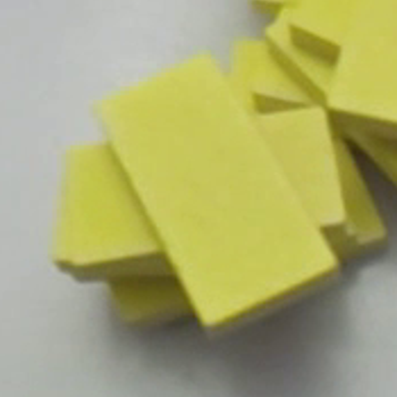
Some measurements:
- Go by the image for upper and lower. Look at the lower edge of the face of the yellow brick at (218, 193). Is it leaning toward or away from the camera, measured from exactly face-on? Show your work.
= Normal (right, down, forward): x=-0.16, y=-0.44, z=-0.88
Result: Toward the camera
